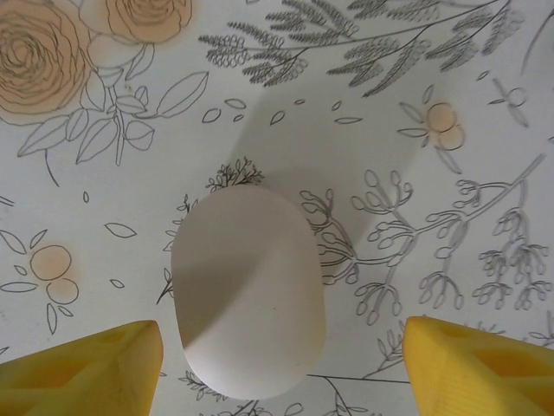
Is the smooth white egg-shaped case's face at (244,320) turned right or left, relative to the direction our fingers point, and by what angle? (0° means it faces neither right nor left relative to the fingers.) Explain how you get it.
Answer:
Normal (right, down, forward): x=0.05, y=0.11, z=-0.99
Fingers: x=0.00, y=-0.42, z=0.91
Result: 3° right
